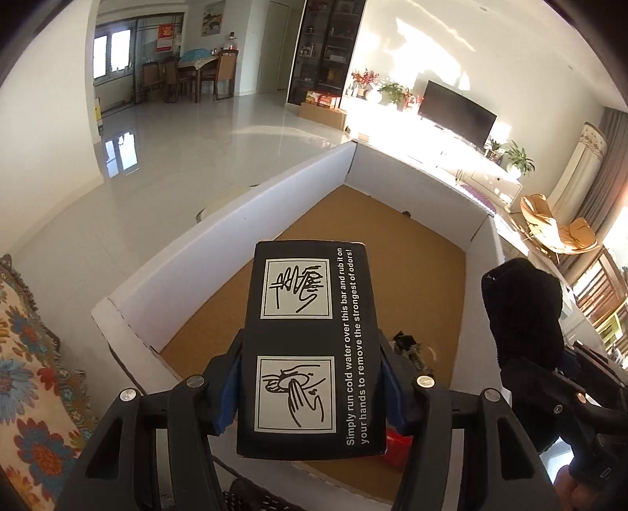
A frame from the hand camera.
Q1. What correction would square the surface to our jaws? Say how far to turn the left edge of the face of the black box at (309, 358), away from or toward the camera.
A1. turn it toward the camera by 2 degrees

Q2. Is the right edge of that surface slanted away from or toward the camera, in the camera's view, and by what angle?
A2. 0 degrees

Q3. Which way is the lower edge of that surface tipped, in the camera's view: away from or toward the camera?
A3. toward the camera

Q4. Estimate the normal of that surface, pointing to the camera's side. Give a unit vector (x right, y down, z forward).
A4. x=0.00, y=-0.59, z=-0.81

